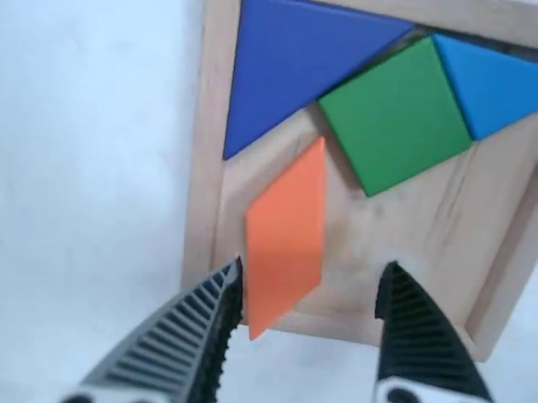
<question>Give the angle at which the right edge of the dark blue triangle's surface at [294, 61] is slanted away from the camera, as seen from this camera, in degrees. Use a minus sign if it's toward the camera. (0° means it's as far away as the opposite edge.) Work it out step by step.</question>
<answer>Normal (right, down, forward): (-0.05, 0.37, -0.93)
Result: 0</answer>
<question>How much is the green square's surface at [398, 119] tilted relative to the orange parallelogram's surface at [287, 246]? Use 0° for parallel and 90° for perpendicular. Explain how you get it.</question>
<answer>Normal (right, down, forward): (-0.03, 0.40, -0.91)
Other normal: (-0.04, 0.31, -0.95)
Result: 6°</answer>
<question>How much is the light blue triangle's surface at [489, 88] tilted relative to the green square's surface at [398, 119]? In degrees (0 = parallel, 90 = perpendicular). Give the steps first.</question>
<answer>Normal (right, down, forward): (-0.05, 0.38, -0.92)
Other normal: (-0.03, 0.40, -0.91)
Result: 2°</answer>
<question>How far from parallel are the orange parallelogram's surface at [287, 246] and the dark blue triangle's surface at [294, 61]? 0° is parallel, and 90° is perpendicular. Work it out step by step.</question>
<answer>Normal (right, down, forward): (-0.04, 0.31, -0.95)
Other normal: (-0.05, 0.37, -0.93)
Result: 4°</answer>
